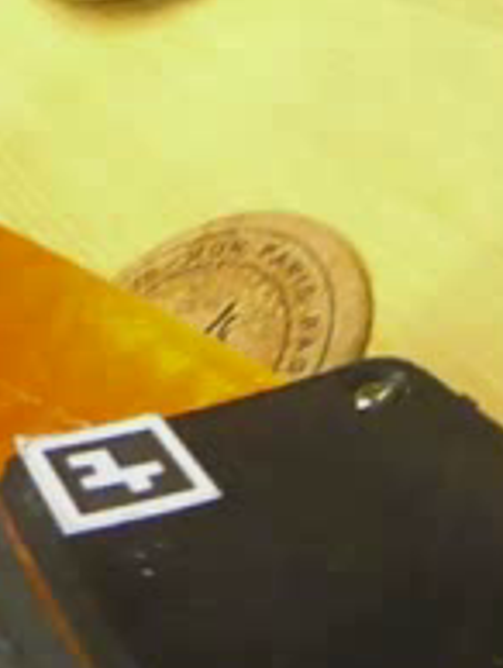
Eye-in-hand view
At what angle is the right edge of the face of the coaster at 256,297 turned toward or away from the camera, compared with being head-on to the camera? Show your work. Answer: Normal (right, down, forward): [-0.44, -0.43, -0.79]
Result: 30 degrees toward the camera
